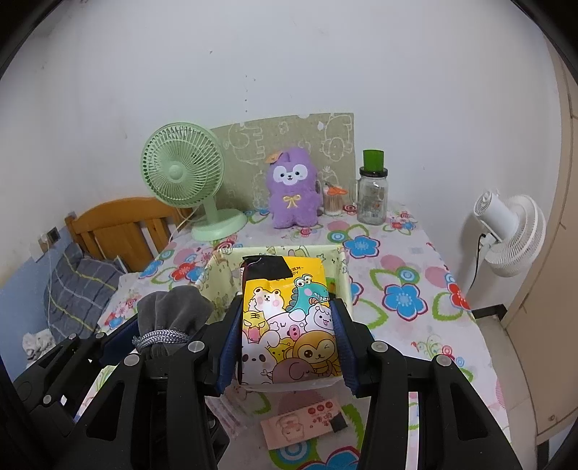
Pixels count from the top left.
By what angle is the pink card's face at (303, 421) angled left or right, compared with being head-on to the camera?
3° left

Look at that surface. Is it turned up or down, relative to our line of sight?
Up

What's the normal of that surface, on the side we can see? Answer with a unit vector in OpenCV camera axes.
x=-0.11, y=-0.86, z=-0.50

